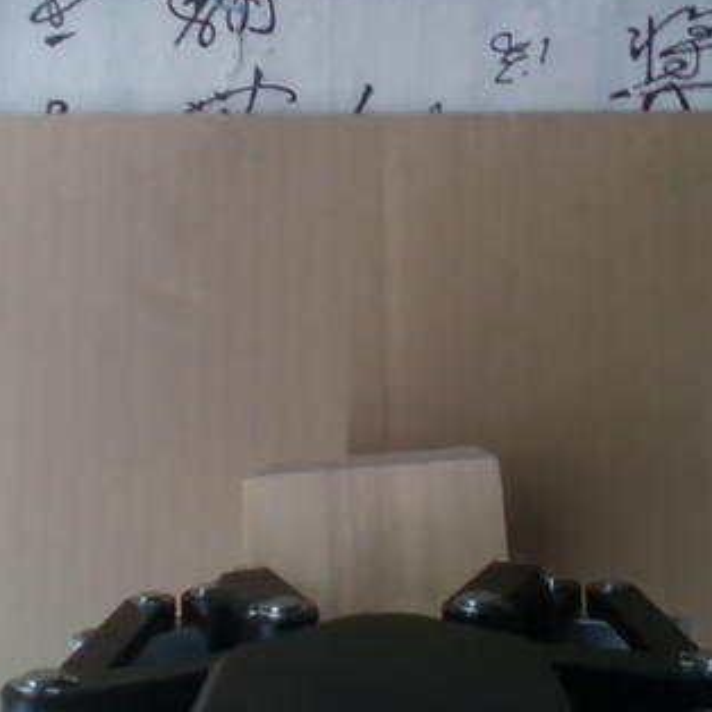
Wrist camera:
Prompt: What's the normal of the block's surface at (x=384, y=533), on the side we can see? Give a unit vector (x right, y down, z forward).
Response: (-0.02, -0.17, -0.99)

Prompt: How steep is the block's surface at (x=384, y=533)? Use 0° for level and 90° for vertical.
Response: 5°.

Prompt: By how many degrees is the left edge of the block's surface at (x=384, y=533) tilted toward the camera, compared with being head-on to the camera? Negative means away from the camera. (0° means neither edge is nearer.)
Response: 0

